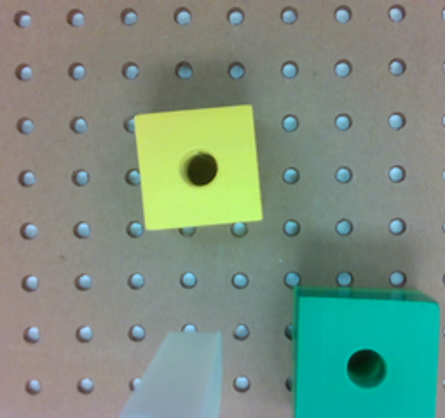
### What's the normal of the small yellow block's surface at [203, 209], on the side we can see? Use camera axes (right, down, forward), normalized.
x=-0.03, y=0.04, z=-1.00

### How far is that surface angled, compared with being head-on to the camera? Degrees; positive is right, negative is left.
-4

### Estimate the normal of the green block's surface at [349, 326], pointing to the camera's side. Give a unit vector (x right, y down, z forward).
x=-0.05, y=0.05, z=-1.00

